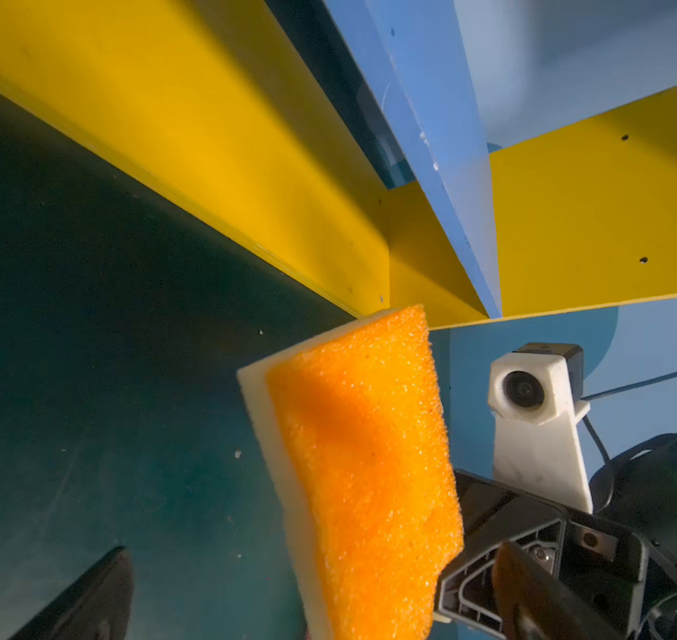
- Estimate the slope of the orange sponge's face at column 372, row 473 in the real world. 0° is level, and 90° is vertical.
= 20°
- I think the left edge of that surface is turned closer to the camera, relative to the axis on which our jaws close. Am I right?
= yes
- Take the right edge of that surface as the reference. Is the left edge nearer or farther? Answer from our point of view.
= nearer
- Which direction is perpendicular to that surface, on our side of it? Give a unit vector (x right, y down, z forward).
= [0.67, -0.10, -0.74]
